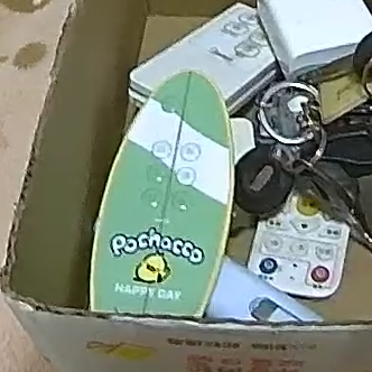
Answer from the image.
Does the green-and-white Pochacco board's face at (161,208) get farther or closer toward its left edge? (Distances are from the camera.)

Farther.

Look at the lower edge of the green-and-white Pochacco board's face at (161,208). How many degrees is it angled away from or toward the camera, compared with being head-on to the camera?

Toward the camera by 24°.

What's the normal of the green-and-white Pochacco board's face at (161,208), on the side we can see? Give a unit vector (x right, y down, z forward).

x=-0.12, y=-0.43, z=-0.90

